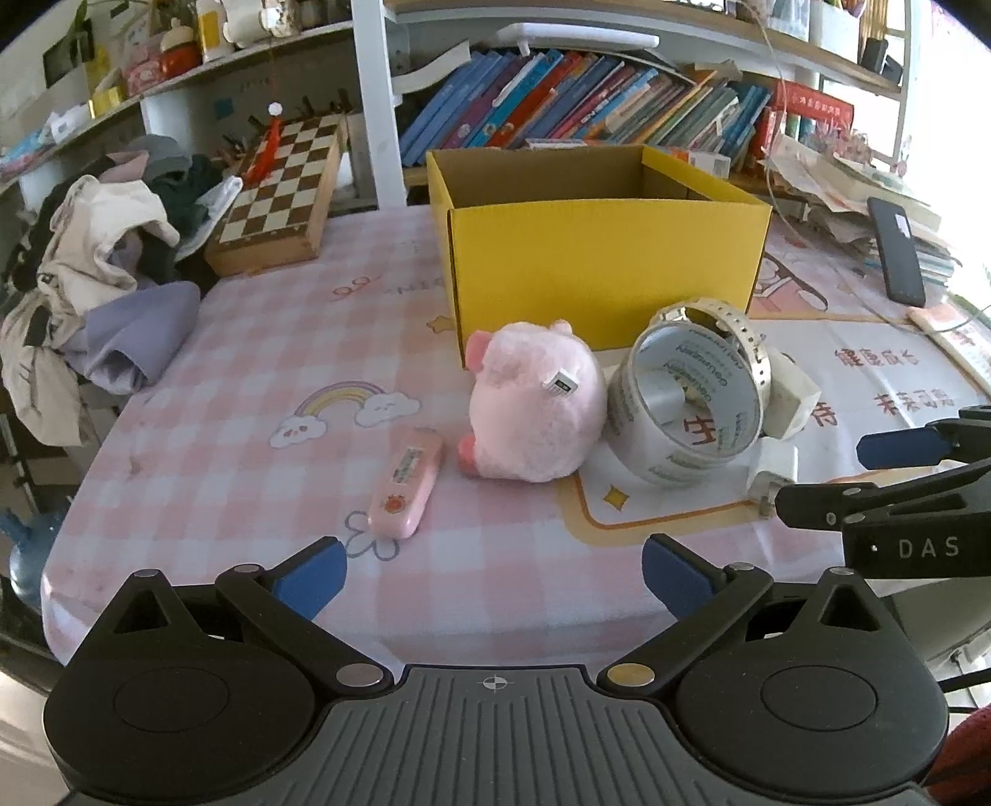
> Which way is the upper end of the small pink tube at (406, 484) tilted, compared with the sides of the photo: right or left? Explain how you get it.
Ends: upper (430, 429); lower (383, 539)
Result: Right.
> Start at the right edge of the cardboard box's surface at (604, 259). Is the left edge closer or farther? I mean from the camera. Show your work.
Normal (right, down, forward): [0.14, 0.68, -0.72]
Result: Closer.
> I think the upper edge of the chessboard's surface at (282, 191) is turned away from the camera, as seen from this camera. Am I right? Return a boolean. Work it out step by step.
Normal (right, down, forward): [0.00, -0.39, -0.92]
Result: True
